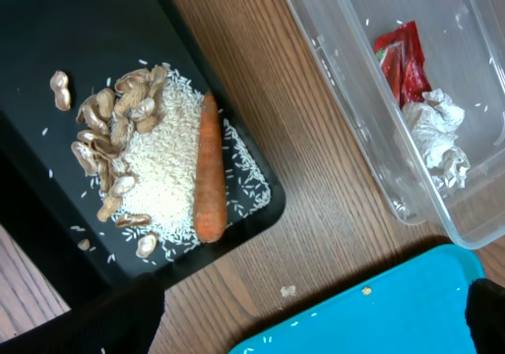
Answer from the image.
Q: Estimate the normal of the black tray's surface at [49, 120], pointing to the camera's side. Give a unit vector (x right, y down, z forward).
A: (-0.05, 0.11, -0.99)
